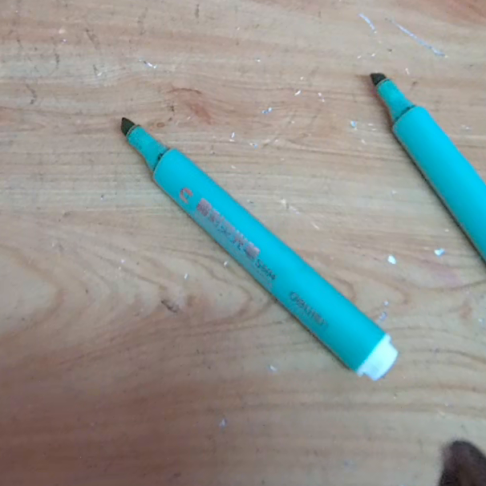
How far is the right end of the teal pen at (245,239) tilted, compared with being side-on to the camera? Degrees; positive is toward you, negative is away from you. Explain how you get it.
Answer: Ends: right (389,369); left (118,123)
Axis, left to right (right, down, forward): (0.74, 0.63, -0.25)
Result: 16
